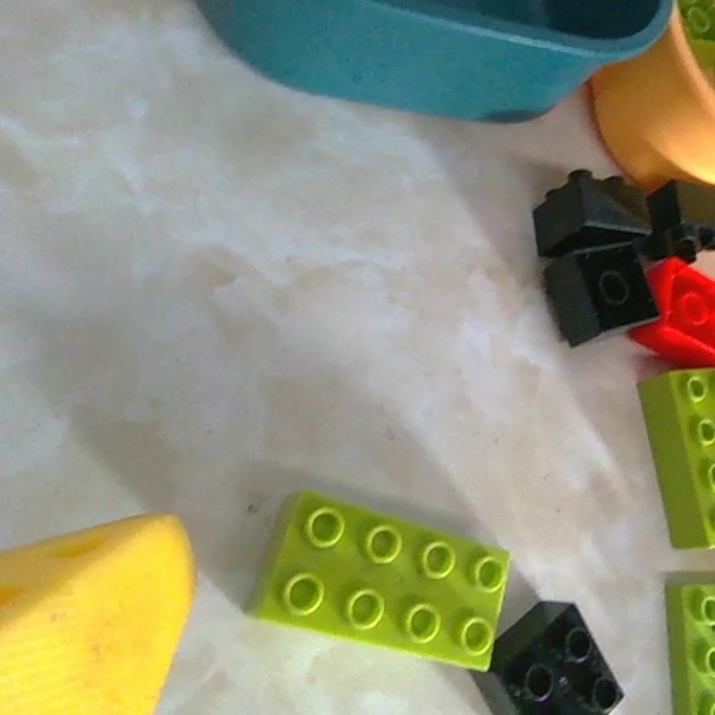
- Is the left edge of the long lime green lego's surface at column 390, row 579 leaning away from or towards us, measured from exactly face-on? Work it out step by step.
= Normal (right, down, forward): [0.30, -0.28, -0.91]
Result: Towards us.
